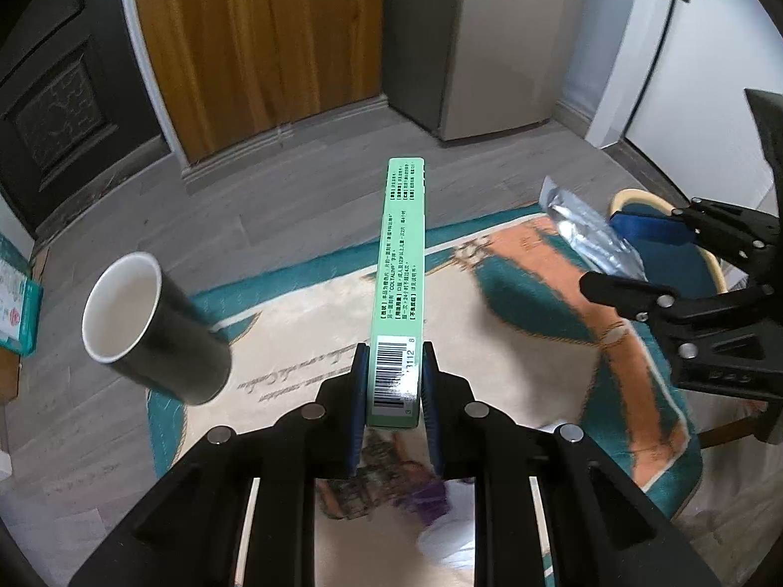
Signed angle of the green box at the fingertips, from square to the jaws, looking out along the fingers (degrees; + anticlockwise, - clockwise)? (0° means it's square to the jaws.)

-5

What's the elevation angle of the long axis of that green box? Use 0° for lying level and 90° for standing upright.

5 degrees

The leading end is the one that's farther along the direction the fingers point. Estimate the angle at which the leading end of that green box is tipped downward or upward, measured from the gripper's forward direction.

up by 48 degrees

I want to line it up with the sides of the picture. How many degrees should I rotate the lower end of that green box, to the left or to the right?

turn it right by 4 degrees

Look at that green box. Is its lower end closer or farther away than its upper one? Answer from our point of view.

closer

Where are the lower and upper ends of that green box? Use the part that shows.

(390,429) and (408,157)

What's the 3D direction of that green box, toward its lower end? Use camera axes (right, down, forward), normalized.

x=-0.07, y=0.91, z=-0.41

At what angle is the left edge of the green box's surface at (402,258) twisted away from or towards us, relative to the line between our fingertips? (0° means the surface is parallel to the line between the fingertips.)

away by 2 degrees

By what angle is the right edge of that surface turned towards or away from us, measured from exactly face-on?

0 degrees

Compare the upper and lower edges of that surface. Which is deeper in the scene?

upper

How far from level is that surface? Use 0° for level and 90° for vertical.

7 degrees

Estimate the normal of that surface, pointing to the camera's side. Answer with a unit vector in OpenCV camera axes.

x=-0.02, y=-0.40, z=-0.92

